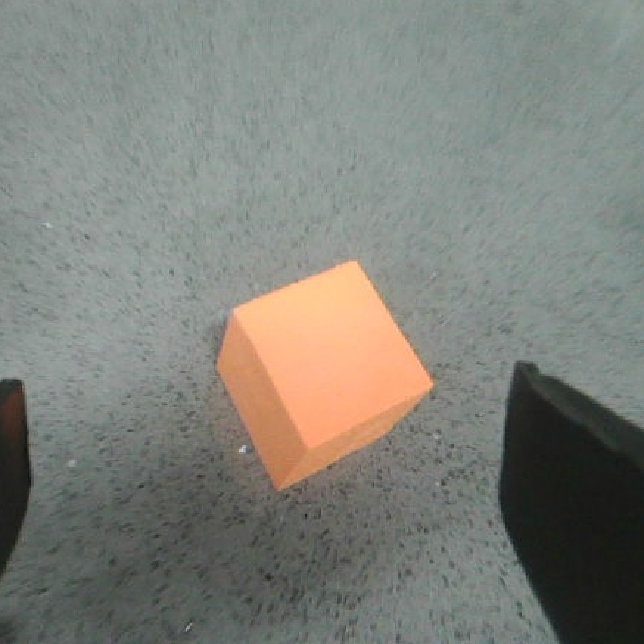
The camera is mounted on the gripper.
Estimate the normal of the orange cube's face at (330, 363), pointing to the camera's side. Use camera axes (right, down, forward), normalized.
x=0.24, y=-0.46, z=-0.86
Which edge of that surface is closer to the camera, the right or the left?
left
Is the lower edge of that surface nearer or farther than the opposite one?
nearer
